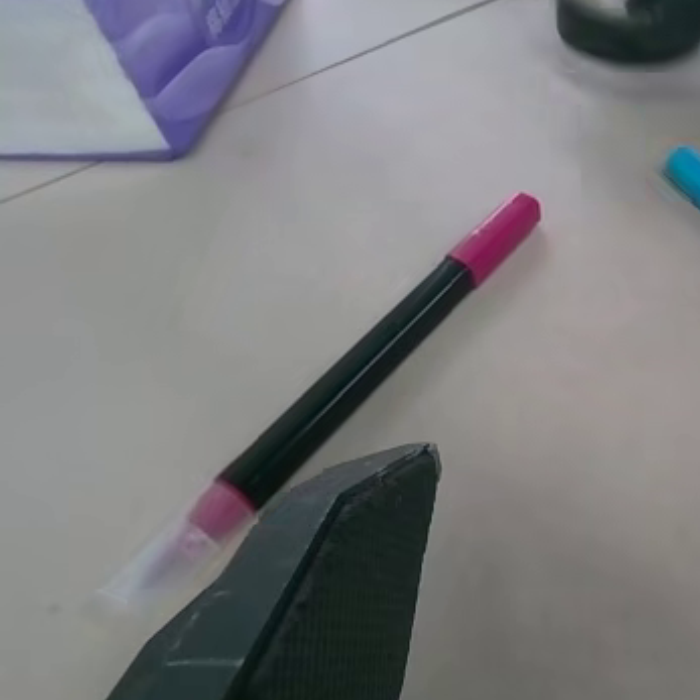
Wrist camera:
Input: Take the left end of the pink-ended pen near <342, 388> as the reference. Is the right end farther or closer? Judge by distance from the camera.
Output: Farther.
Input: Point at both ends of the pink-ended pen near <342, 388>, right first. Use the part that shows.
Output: <534, 199> and <125, 607>
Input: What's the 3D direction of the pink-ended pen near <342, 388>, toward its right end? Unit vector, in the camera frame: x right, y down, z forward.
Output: (0.65, -0.67, 0.36)
